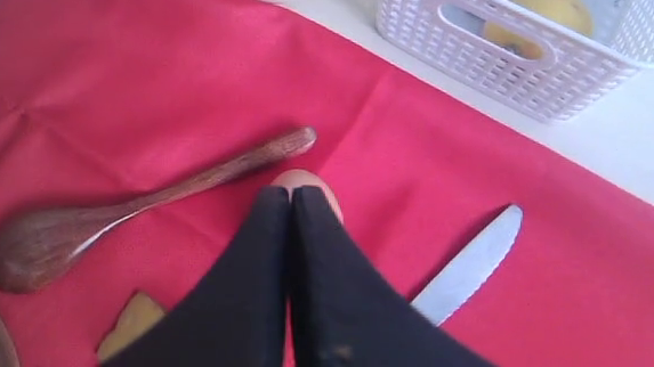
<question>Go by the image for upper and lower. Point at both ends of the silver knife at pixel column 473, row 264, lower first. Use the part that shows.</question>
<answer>column 423, row 317 and column 523, row 211</answer>
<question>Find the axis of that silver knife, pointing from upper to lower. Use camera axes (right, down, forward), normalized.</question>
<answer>[-0.73, 0.65, -0.21]</answer>
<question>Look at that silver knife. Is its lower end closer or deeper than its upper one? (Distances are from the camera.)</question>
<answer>Closer</answer>
